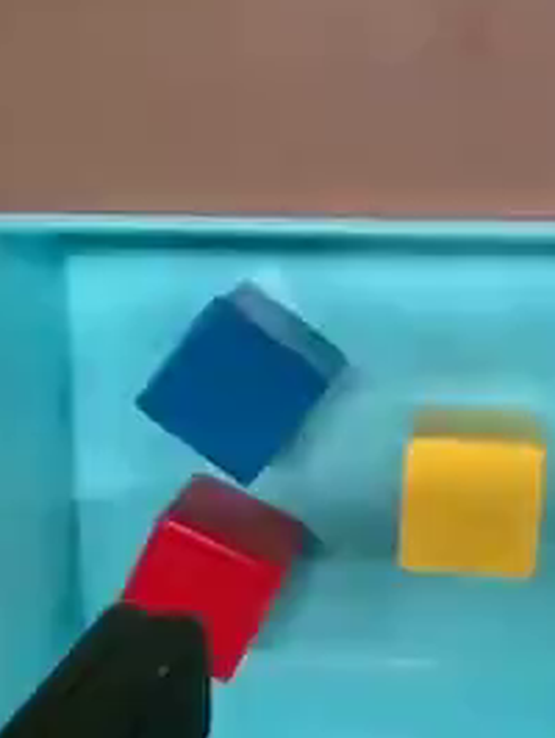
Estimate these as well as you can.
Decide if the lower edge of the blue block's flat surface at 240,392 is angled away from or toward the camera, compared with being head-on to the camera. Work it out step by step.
Normal (right, down, forward): (-0.15, 0.20, -0.97)
Result: Away from the camera
